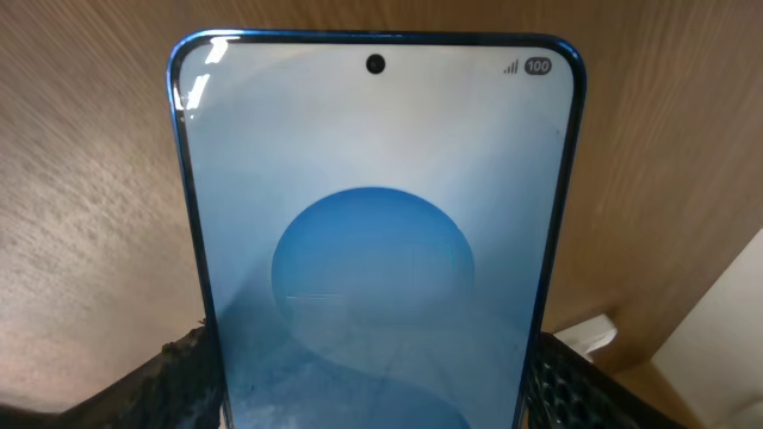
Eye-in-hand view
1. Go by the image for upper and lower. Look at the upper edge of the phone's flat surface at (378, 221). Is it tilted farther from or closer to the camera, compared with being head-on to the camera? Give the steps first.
Normal (right, down, forward): (-0.01, 0.33, -0.95)
Result: Closer
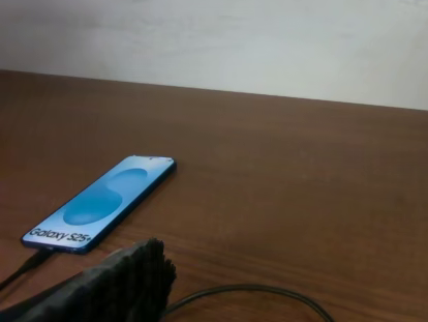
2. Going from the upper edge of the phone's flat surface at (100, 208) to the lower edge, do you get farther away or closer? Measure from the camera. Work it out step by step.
Normal (right, down, forward): (-0.17, -0.84, -0.52)
Result: Closer
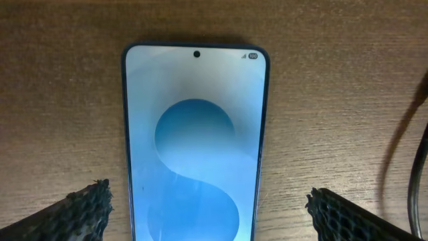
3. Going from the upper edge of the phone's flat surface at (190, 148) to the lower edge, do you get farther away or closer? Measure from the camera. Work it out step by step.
Normal (right, down, forward): (0.05, 0.22, -0.97)
Result: Farther away
